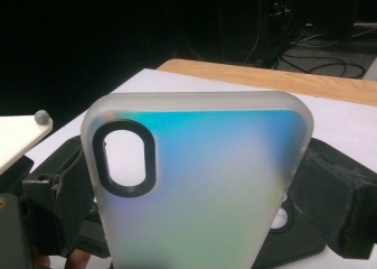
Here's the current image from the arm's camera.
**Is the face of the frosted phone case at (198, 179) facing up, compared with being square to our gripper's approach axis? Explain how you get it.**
Normal (right, down, forward): (0.13, 0.51, -0.85)
Fingers: (-0.09, -0.30, 0.95)
Result: No.

